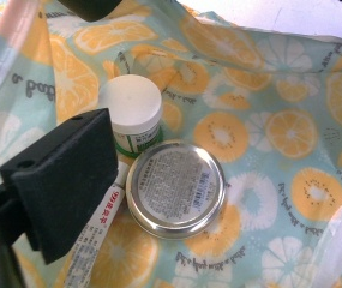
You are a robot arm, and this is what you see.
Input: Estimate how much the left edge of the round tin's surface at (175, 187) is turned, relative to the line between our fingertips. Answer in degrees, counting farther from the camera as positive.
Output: -8
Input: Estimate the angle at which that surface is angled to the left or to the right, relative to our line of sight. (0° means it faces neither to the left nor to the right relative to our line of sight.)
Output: 1° left
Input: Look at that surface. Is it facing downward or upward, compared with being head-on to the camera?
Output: Up
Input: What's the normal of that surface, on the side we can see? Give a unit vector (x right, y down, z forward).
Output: (-0.02, -0.44, -0.90)
